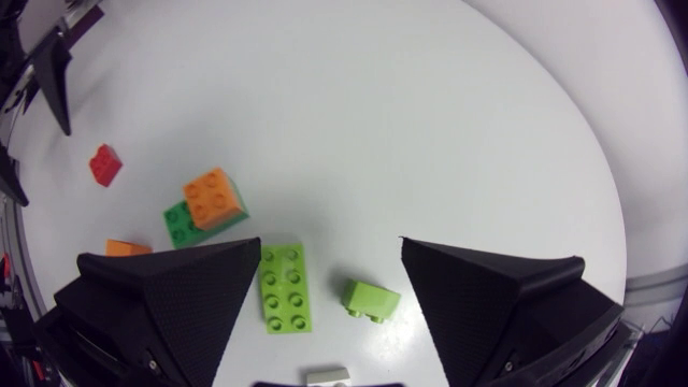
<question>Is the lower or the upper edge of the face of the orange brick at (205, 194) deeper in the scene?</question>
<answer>upper</answer>
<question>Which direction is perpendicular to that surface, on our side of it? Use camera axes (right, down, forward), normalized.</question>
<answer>x=0.12, y=-0.26, z=-0.96</answer>
